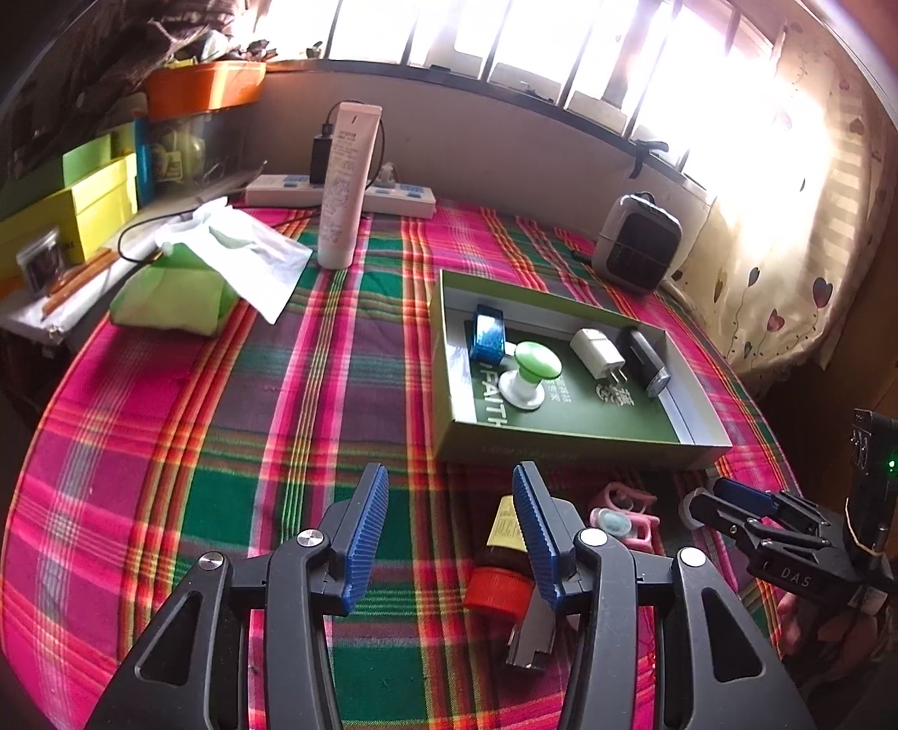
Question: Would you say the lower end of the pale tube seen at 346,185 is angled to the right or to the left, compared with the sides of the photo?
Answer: left

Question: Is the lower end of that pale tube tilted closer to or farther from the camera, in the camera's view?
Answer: farther

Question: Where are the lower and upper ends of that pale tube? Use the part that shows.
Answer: 333,269 and 364,103

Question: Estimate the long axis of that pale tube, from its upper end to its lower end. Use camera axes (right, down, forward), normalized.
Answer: [-0.27, 0.74, 0.61]

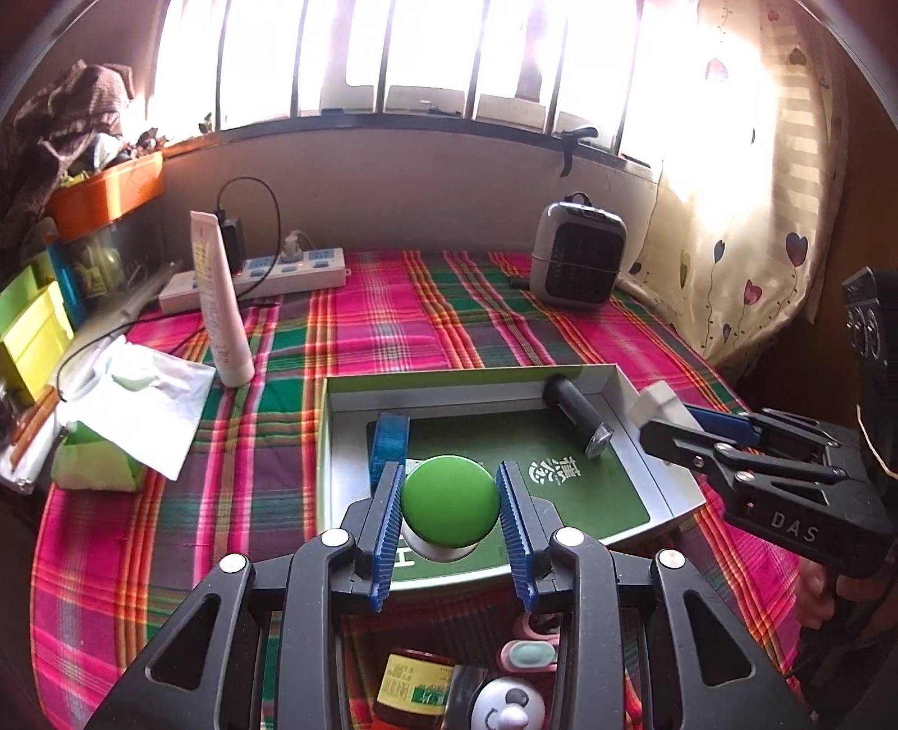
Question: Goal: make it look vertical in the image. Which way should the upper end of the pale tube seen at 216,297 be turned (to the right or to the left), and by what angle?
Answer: turn it right by 12°

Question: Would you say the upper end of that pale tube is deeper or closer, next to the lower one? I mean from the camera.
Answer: closer

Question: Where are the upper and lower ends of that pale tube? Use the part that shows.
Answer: 203,208 and 240,386

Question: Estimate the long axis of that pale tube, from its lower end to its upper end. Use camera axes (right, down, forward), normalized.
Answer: [0.11, -0.81, -0.58]

